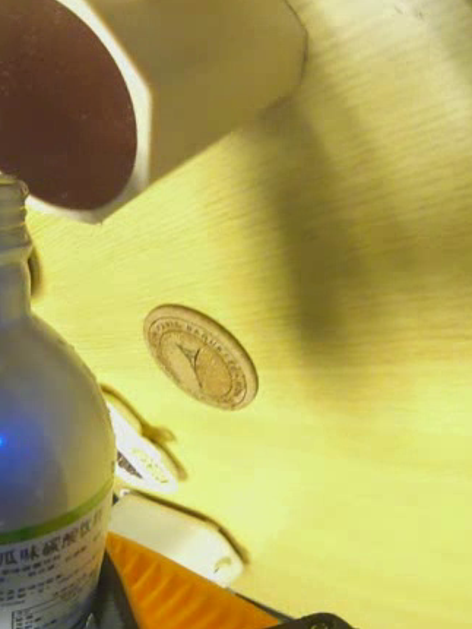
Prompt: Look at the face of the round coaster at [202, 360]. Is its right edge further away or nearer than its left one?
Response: Nearer

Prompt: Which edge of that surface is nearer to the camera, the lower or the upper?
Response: The upper edge

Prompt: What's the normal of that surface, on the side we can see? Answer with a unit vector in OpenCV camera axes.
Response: [-0.50, 0.59, -0.64]

